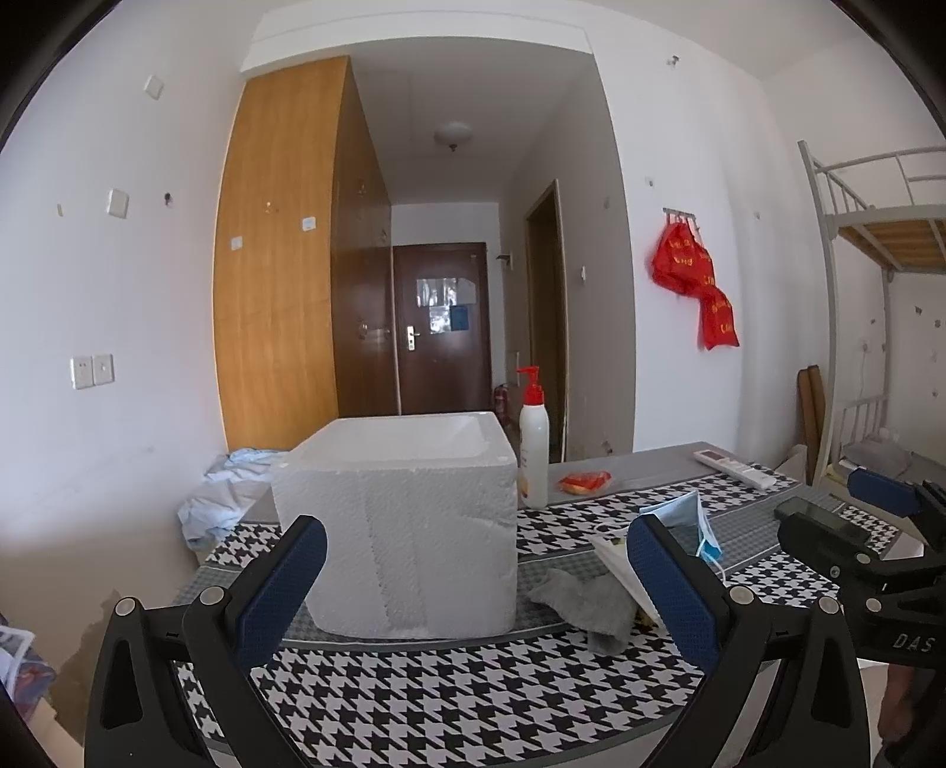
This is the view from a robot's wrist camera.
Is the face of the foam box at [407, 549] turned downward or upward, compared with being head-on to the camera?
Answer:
Down.
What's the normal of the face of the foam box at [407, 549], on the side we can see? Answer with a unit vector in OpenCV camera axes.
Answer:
x=0.06, y=0.12, z=-0.99
